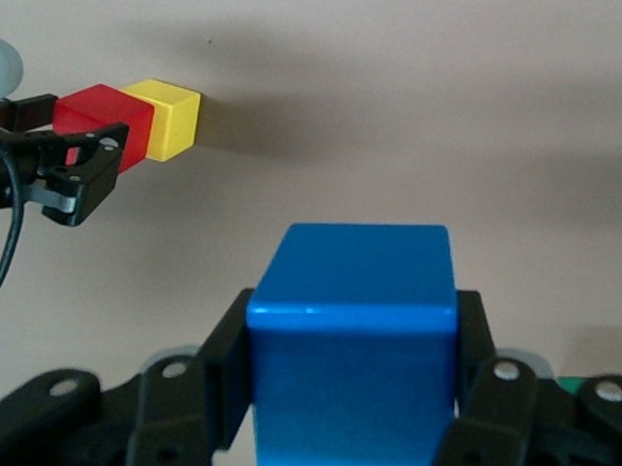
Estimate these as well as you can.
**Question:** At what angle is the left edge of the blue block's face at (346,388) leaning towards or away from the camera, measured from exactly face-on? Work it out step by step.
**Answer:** Normal (right, down, forward): [-0.20, 0.34, -0.92]
Result: away from the camera by 9 degrees

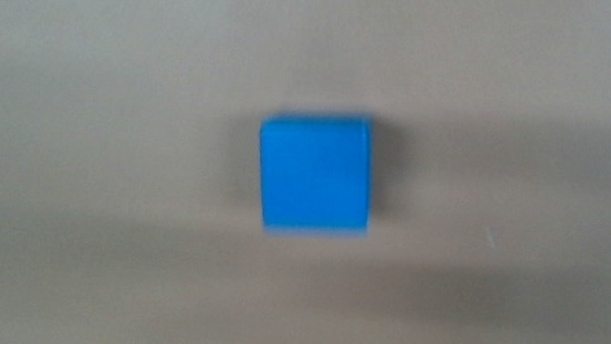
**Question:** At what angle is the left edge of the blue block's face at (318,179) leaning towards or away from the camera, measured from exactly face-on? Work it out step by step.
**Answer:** Normal (right, down, forward): [-0.13, 0.24, -0.96]
Result: away from the camera by 6 degrees

